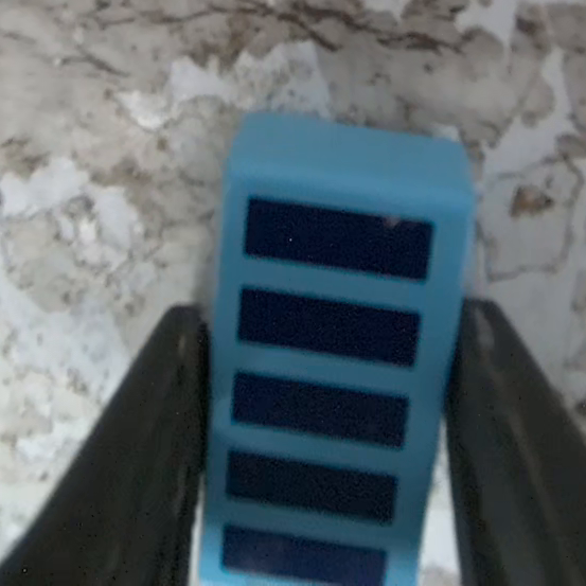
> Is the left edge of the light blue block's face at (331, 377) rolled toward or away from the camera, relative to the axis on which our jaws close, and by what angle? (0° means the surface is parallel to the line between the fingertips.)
away from the camera by 3 degrees
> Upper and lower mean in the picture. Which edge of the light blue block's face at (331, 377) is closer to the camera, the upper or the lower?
the upper edge
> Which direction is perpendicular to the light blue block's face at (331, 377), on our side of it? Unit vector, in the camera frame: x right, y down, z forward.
[-0.08, 0.58, -0.81]
